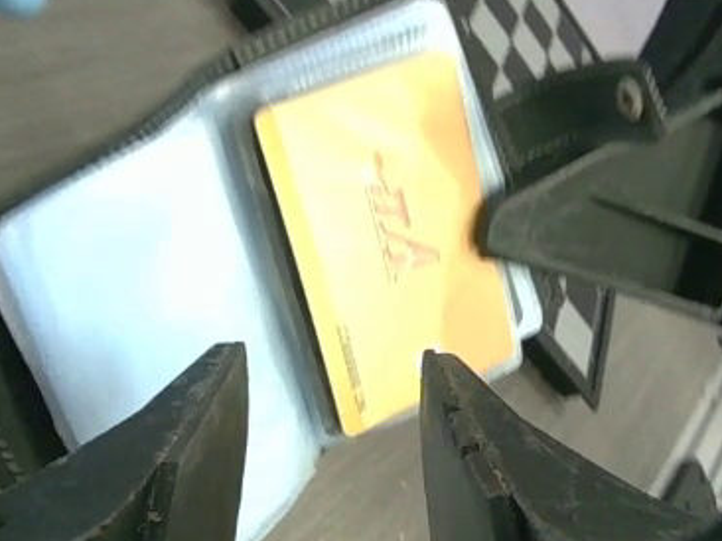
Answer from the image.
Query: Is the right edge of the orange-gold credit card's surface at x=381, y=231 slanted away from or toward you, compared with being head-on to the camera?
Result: away from me
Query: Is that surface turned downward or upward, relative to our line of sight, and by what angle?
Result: 8 degrees downward
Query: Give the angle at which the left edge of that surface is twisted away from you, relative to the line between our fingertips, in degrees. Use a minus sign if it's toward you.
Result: -28
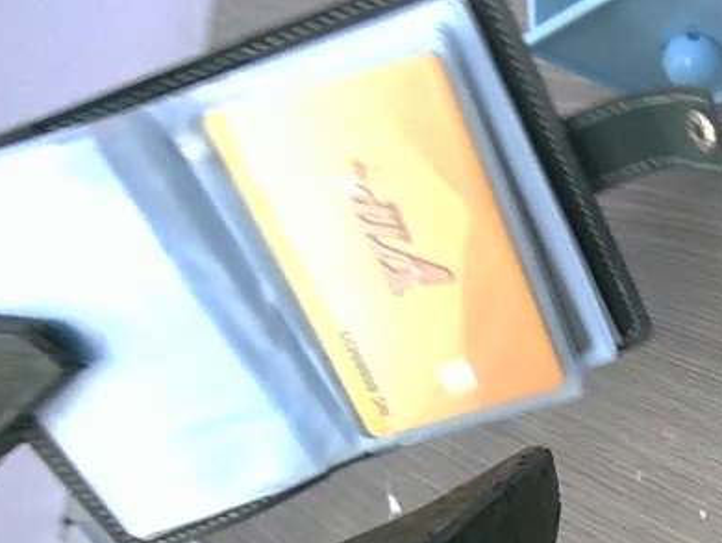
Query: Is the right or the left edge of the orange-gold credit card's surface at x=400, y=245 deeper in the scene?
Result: the left edge
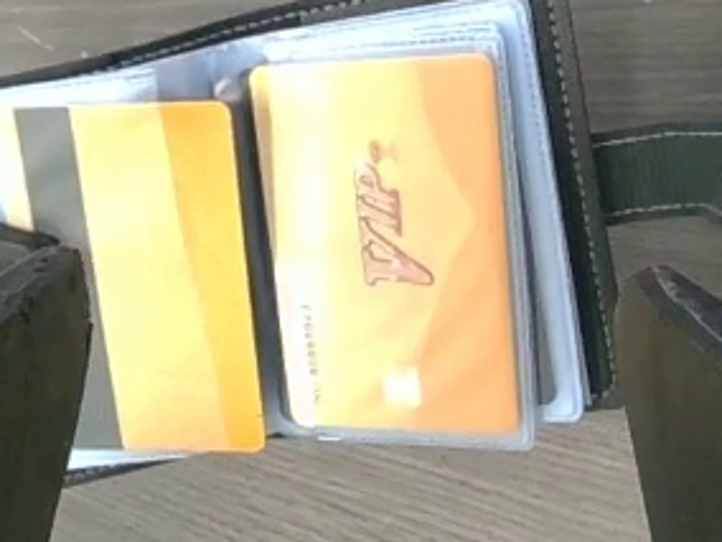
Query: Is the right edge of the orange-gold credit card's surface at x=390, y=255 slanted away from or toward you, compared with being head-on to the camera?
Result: toward me
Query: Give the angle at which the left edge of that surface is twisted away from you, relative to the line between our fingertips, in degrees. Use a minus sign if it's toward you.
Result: 18
